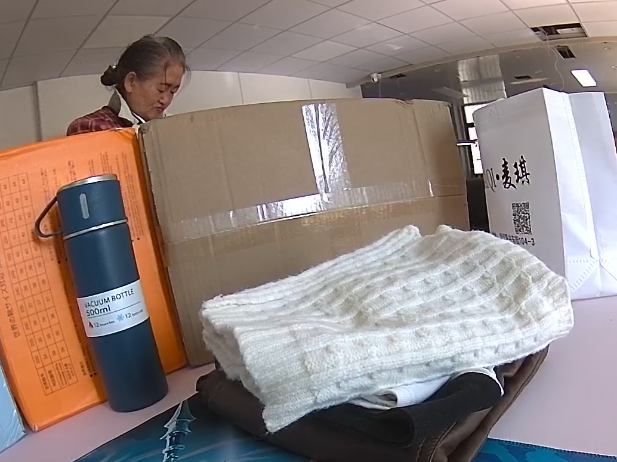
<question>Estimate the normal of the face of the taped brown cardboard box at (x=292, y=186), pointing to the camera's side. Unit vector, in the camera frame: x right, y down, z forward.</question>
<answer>(0.39, -0.06, -0.92)</answer>
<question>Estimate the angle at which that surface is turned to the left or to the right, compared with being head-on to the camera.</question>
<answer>21° right</answer>
